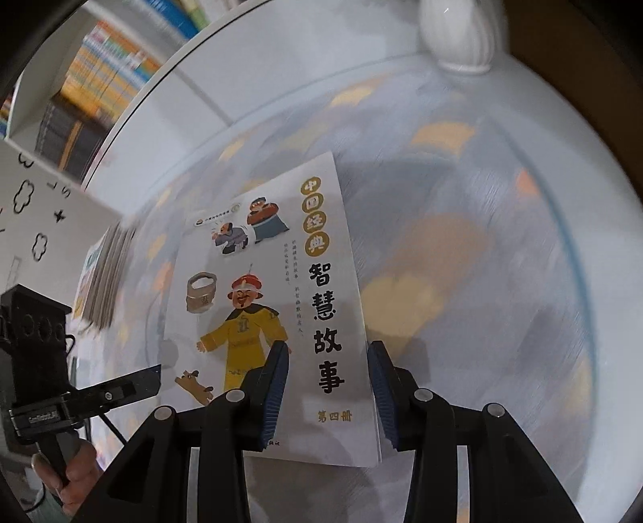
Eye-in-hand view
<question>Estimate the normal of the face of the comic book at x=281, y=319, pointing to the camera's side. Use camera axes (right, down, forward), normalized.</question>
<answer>x=-0.39, y=-0.45, z=-0.80</answer>
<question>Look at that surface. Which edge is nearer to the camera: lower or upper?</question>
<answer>Lower.</answer>
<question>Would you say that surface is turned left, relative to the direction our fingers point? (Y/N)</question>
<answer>Y</answer>
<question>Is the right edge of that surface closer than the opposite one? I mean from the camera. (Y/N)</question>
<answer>Y</answer>
